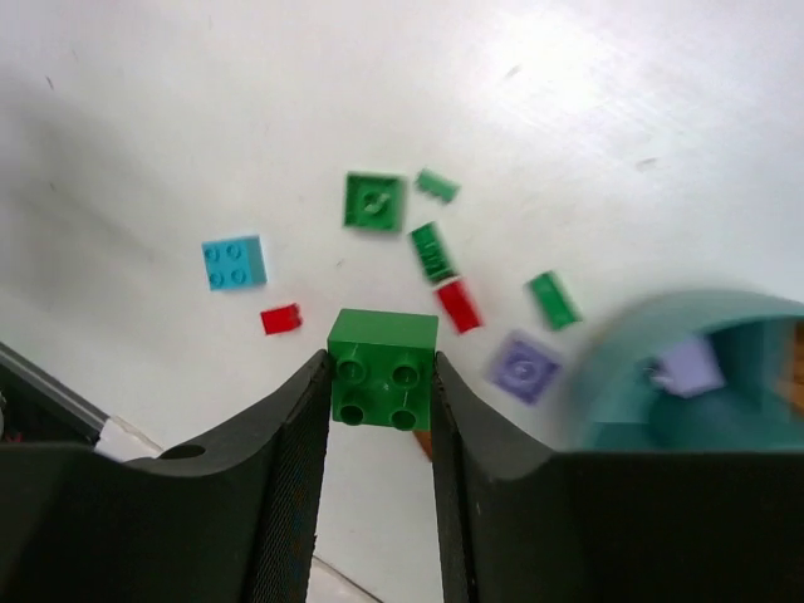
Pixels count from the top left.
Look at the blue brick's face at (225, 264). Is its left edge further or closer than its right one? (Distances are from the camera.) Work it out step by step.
Normal (right, down, forward): (-0.20, 0.16, -0.97)
Result: Further.

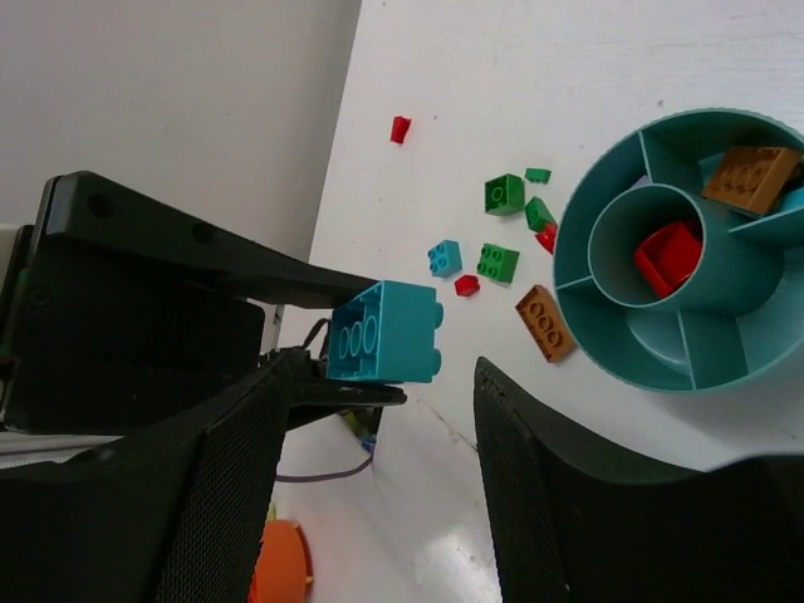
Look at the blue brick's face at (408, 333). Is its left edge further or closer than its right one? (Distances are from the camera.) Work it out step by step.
Normal (right, down, forward): (0.32, -0.17, -0.93)
Result: Closer.

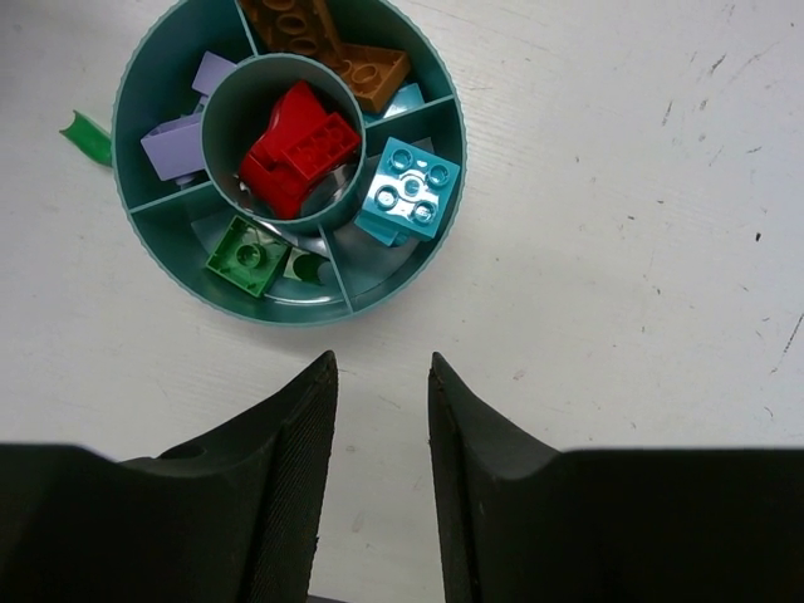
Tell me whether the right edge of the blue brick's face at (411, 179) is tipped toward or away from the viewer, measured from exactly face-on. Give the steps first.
Normal (right, down, forward): (0.15, 0.02, -0.99)
Result: Away.

